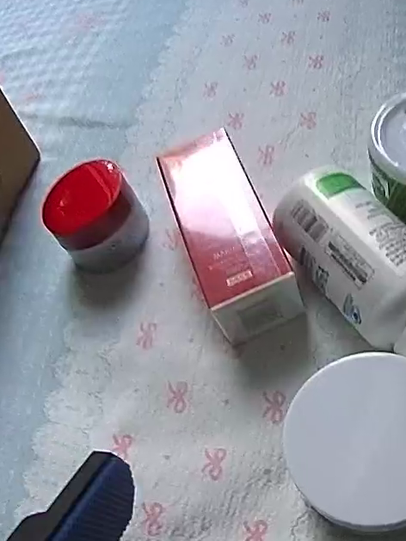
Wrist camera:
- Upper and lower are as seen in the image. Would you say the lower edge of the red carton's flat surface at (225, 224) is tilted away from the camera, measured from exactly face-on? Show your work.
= Normal (right, down, forward): x=-0.29, y=-0.48, z=-0.82
Result: no
